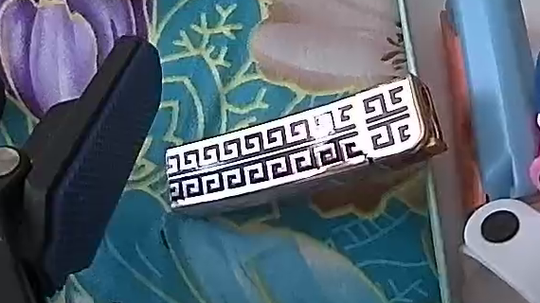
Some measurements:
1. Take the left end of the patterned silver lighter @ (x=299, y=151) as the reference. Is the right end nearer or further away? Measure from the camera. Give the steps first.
Ends: right (x=434, y=105); left (x=163, y=187)
Axis, left to right (right, down, forward): x=0.85, y=-0.27, z=-0.46
Result: Nearer.
